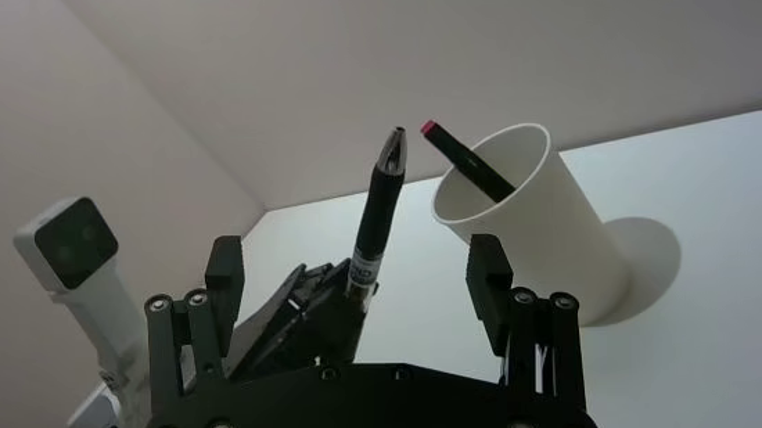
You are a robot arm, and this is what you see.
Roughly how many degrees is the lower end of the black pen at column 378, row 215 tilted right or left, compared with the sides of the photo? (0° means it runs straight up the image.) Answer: left by 14 degrees
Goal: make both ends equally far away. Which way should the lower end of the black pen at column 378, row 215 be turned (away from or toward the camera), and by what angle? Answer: turn it toward the camera by 38 degrees
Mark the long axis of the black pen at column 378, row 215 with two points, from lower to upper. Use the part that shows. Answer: column 355, row 305 and column 400, row 127
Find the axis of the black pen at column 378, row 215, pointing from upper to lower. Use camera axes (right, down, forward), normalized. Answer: [-0.20, 0.77, 0.60]
